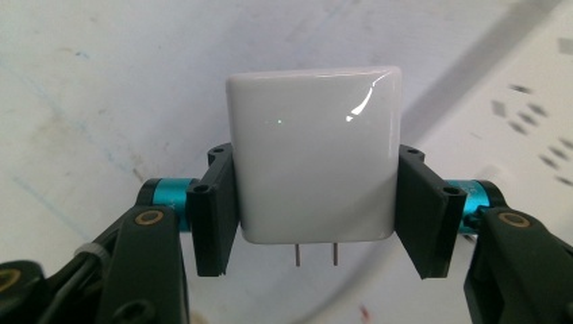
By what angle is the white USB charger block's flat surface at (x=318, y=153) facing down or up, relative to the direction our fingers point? up by 1 degree
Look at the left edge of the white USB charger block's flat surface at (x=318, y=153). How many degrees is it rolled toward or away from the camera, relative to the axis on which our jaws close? away from the camera by 1 degree
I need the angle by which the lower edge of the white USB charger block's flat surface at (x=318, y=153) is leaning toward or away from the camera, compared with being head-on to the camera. away from the camera by 15 degrees
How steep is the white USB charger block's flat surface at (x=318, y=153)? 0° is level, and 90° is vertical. 9 degrees
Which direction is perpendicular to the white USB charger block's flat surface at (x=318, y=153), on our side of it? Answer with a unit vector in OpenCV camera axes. [-0.02, 0.28, -0.96]
